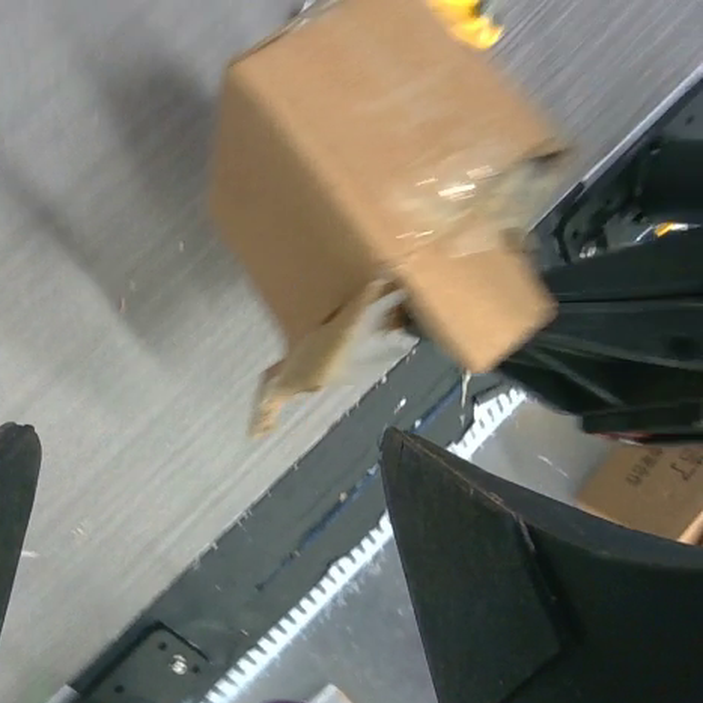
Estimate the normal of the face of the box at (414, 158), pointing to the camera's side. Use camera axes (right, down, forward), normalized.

[0.37, -0.15, -0.92]

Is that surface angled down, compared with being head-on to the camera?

No.

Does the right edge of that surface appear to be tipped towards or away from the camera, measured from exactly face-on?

Away.

